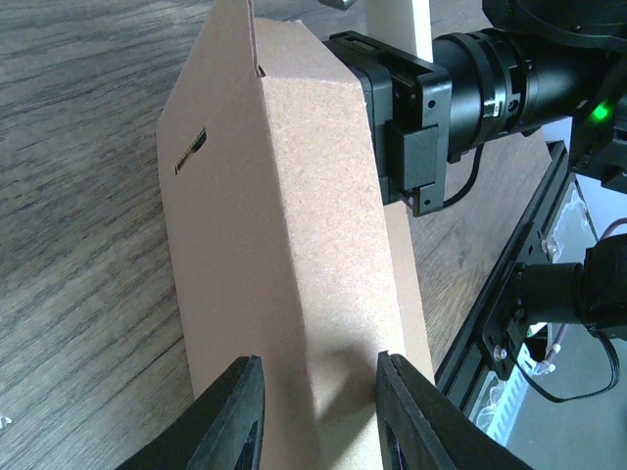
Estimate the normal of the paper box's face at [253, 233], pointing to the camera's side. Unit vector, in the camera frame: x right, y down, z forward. (-0.84, 0.12, -0.53)
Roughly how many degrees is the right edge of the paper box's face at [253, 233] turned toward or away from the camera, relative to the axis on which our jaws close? 56° toward
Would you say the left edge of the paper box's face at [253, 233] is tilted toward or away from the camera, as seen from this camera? away
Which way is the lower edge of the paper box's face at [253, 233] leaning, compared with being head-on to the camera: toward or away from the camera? away
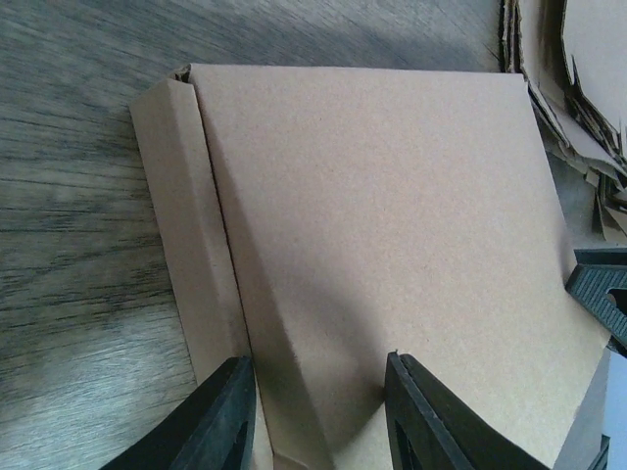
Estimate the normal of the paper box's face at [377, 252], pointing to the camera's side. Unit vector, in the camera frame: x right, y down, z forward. (0.60, -0.20, -0.78)
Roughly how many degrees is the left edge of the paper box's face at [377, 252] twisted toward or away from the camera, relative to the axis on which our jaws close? 38° toward
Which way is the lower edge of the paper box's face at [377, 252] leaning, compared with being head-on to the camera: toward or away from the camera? toward
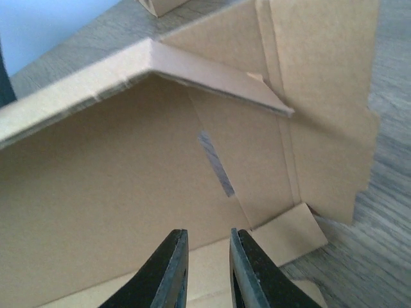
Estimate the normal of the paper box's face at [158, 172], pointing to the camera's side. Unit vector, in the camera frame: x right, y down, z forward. (0.20, 0.63, -0.75)
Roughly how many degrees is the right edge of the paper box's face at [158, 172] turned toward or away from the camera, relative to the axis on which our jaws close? 12° away
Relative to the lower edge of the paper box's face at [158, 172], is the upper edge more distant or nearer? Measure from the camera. nearer
